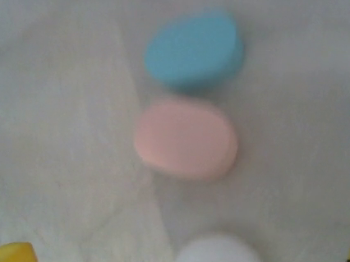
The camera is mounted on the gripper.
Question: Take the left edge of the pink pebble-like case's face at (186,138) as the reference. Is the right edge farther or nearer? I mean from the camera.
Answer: nearer

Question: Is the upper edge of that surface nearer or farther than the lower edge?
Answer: farther

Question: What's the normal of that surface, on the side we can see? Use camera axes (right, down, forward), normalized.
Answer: [-0.46, -0.21, -0.86]

